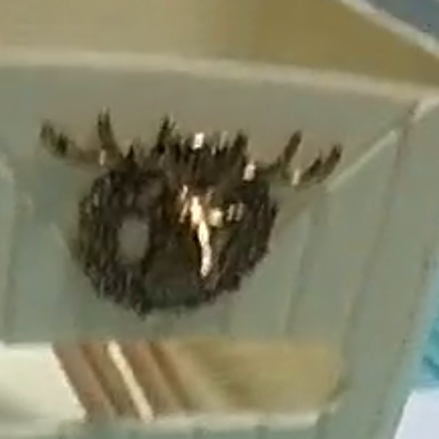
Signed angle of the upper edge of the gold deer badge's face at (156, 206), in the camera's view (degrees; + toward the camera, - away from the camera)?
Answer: 25
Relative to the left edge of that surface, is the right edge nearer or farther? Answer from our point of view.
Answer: farther
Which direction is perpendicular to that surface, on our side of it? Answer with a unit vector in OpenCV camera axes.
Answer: x=0.41, y=0.41, z=-0.82
